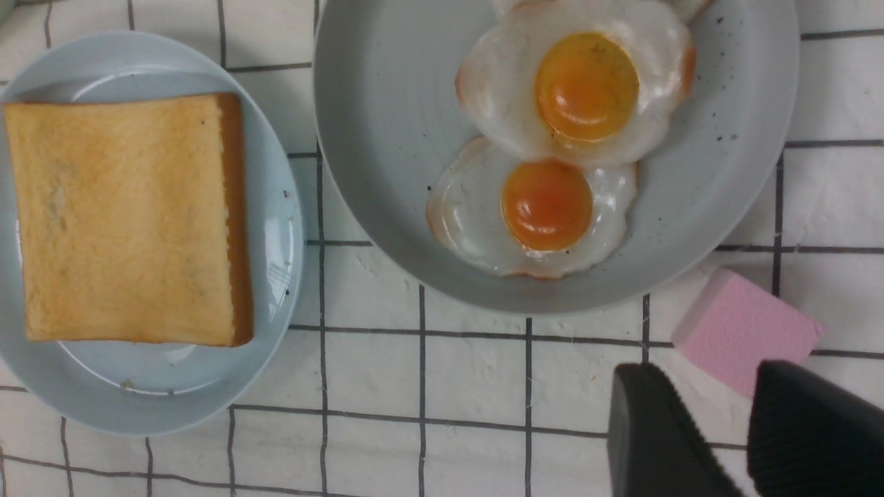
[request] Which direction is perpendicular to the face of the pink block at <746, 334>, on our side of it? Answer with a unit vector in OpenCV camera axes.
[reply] x=-0.29, y=0.05, z=-0.96
